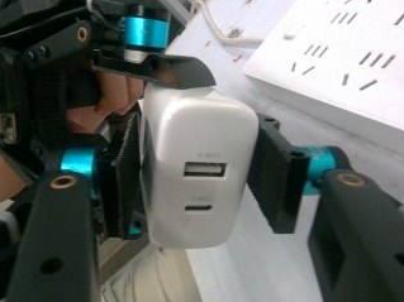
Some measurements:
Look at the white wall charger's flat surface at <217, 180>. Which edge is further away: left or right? The right edge.
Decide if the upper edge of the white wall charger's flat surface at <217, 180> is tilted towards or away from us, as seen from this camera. Towards us.
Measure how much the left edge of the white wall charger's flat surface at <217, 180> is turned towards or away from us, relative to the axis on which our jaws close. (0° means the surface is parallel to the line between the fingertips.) 8° towards us.
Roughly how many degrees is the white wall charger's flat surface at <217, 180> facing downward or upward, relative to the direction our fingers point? 5° downward.
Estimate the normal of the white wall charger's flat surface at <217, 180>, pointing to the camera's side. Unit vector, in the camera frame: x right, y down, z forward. (0.25, 0.39, -0.89)
